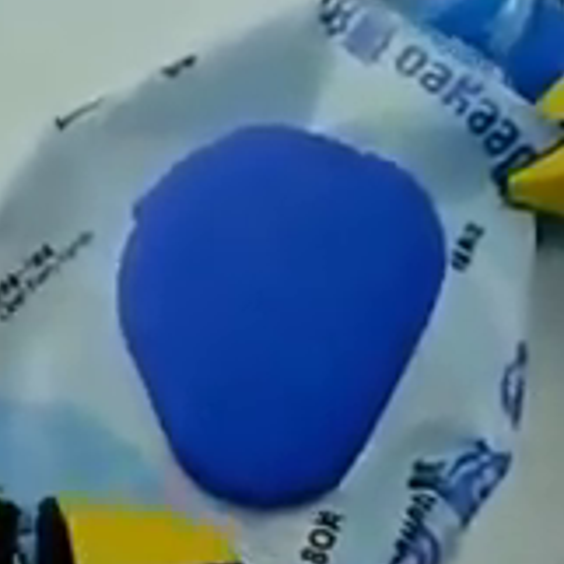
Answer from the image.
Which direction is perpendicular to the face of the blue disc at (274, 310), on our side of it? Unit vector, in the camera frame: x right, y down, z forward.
x=0.41, y=-0.45, z=-0.79
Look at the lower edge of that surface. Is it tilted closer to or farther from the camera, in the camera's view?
Closer
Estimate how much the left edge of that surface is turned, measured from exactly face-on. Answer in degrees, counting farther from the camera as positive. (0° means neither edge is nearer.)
-26
